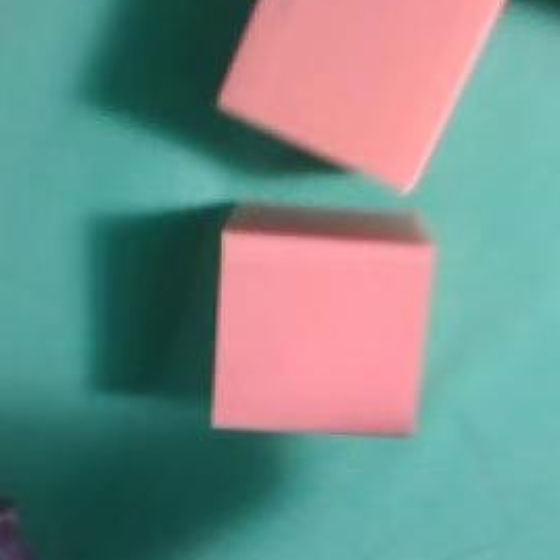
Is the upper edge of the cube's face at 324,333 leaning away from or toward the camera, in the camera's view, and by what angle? 18 degrees toward.
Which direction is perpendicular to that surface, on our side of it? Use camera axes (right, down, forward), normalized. x=-0.05, y=0.26, z=-0.96
